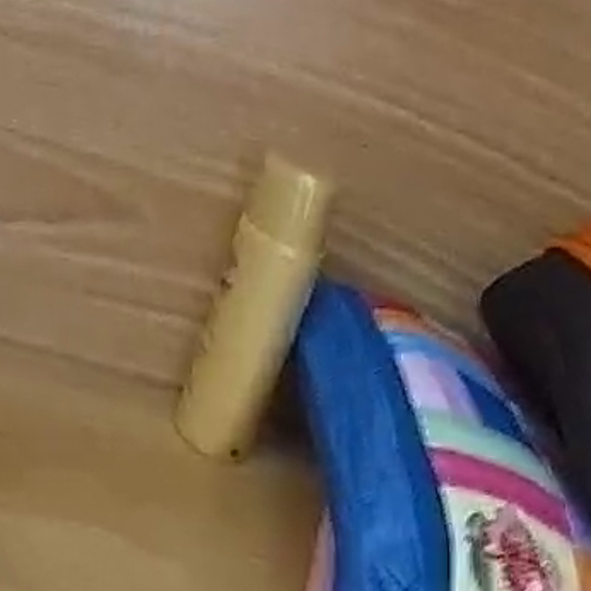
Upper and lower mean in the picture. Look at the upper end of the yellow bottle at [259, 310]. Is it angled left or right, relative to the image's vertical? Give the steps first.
Ends: upper [302, 165]; lower [211, 455]
Result: right
